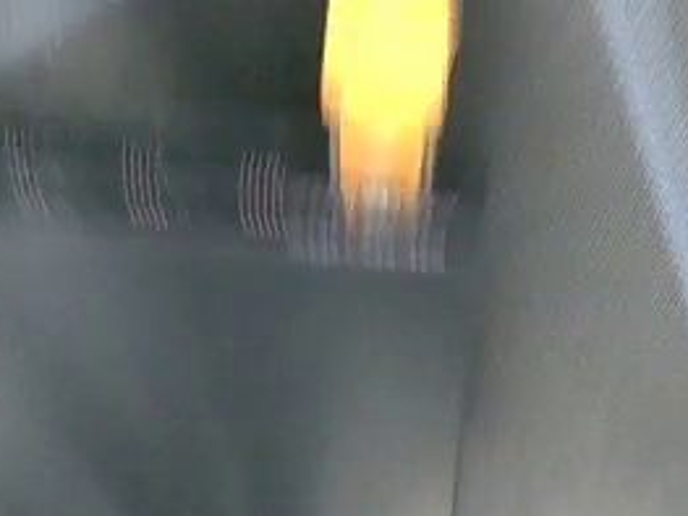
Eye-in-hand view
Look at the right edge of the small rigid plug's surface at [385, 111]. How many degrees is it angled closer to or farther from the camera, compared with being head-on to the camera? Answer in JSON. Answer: {"direction": "closer", "degrees": 4}
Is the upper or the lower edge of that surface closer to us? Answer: the upper edge
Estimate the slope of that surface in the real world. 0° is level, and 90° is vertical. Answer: 3°
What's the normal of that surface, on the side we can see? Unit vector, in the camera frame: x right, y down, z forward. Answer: (-0.10, 0.39, -0.92)
